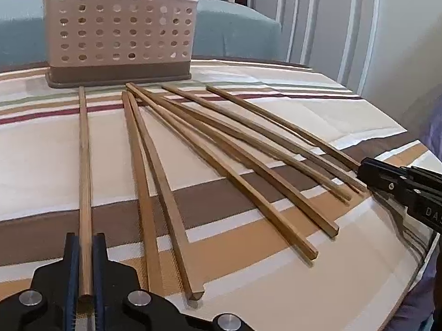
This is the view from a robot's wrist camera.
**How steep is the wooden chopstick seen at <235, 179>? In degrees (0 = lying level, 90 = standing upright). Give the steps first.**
Ends: left <148, 105>; right <314, 259>
Axis, right to left (right, down, forward): (-0.63, -0.54, 0.55)
Up: (0.25, -0.81, -0.53)
Result: 1 degree

